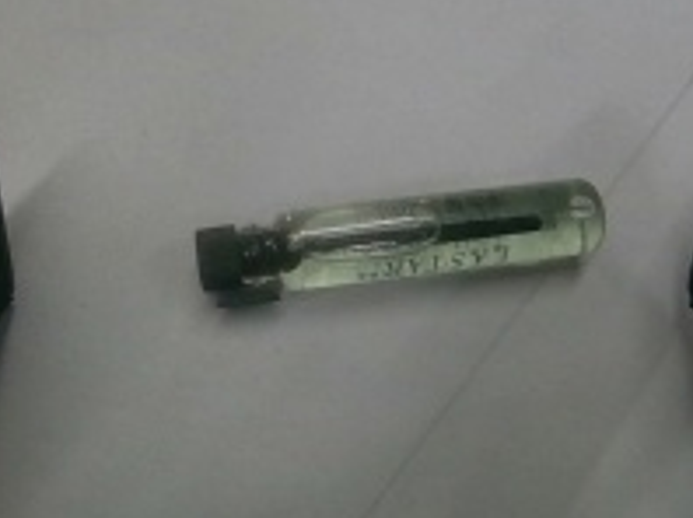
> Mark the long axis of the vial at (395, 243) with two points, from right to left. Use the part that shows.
(604, 213) and (198, 271)
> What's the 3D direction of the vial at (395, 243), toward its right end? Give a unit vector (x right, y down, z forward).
x=0.98, y=-0.14, z=0.17
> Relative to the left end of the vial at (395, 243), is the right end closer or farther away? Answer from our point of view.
farther away
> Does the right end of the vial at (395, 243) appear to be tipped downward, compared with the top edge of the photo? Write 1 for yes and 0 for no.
0
